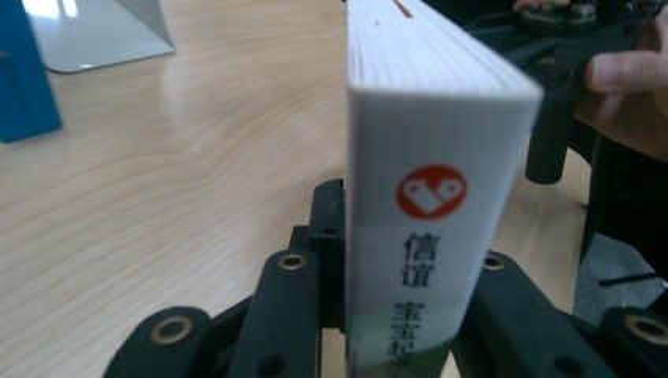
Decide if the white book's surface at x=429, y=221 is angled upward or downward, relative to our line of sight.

down

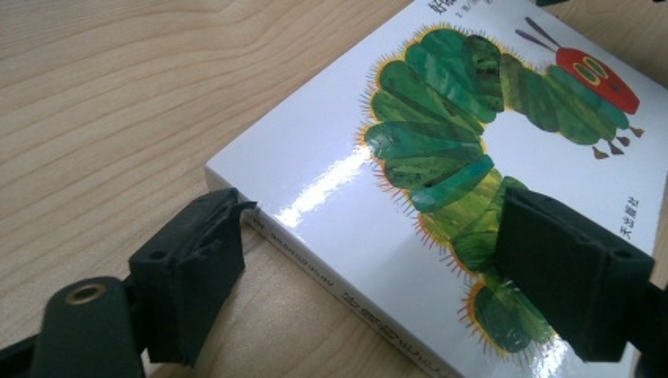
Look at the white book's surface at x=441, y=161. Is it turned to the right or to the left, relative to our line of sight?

right

